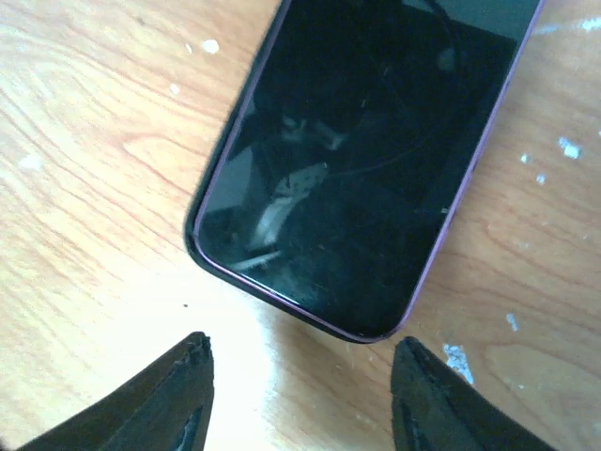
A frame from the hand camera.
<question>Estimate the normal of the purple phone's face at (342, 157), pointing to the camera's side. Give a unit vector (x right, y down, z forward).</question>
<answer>(-0.18, -0.08, -0.98)</answer>
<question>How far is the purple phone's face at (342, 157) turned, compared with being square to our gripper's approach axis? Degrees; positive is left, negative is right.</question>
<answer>11</answer>
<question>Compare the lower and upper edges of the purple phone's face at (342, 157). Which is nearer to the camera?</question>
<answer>the lower edge</answer>
